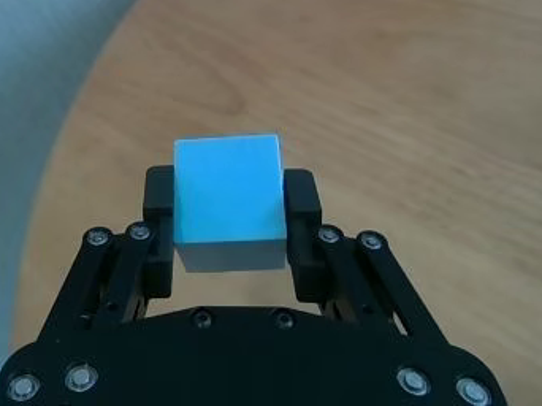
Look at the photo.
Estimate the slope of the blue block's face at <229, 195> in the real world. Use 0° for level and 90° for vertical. 13°.
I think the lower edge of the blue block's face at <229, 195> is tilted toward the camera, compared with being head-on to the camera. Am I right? Yes.
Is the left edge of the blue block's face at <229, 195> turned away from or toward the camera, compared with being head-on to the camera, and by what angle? Away from the camera by 4°.
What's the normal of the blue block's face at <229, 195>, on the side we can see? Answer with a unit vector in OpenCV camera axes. x=0.00, y=-0.33, z=-0.94
